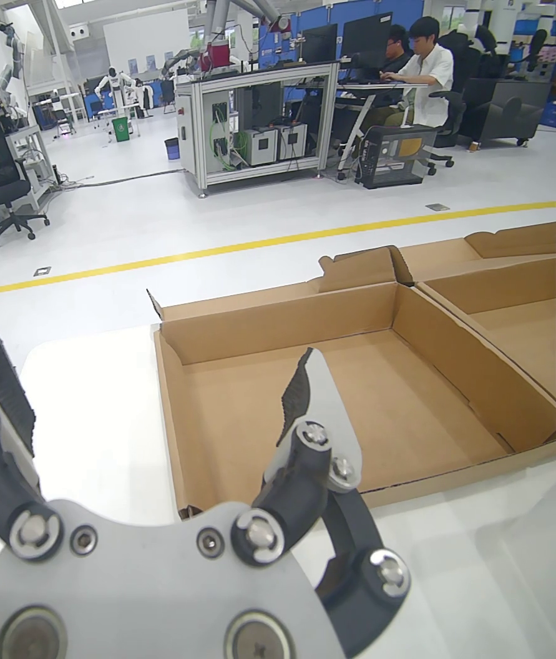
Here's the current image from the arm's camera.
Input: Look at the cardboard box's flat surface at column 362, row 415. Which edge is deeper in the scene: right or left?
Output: Right
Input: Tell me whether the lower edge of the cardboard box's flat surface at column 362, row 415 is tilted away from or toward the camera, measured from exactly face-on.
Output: Toward
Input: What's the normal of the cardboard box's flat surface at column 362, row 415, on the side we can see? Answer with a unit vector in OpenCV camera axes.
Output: [0.09, -0.77, -0.63]
